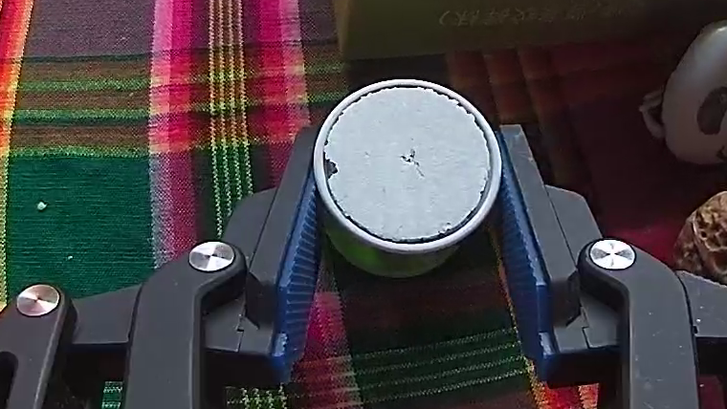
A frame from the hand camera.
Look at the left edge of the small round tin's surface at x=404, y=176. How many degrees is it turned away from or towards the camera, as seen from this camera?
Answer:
4° towards
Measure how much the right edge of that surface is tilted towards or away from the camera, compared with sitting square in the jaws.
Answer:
4° away
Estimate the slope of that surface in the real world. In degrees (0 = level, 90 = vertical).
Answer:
6°
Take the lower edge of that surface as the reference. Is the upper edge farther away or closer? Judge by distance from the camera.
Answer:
Farther away
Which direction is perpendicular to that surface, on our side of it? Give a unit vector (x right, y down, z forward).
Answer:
x=0.01, y=-0.30, z=-0.96
